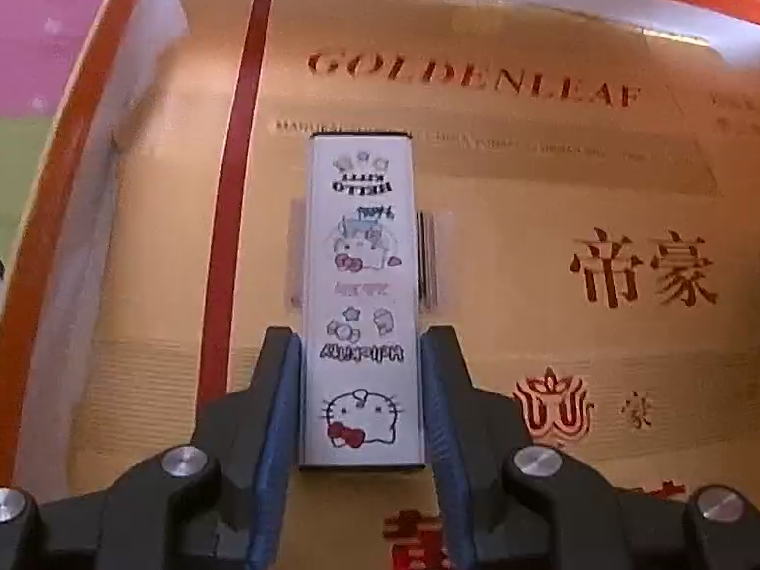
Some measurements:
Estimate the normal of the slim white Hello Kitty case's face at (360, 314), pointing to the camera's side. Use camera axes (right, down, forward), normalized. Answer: x=0.12, y=-0.38, z=-0.92
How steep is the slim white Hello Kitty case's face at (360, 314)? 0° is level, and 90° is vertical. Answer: 3°
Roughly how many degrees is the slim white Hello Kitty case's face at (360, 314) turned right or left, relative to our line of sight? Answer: right by 6°
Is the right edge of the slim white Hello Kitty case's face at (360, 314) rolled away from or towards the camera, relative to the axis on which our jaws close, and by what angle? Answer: away by 5°
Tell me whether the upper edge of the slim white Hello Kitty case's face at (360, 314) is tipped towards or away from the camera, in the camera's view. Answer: away
